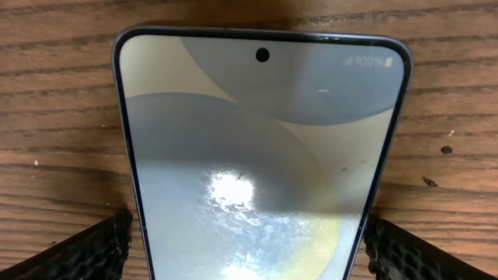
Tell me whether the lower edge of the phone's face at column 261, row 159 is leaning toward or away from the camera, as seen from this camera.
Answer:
away
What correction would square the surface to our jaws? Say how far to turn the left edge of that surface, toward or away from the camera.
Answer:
turn it toward the camera by 1°
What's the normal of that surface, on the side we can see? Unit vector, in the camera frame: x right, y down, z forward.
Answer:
(-0.03, 0.43, -0.90)
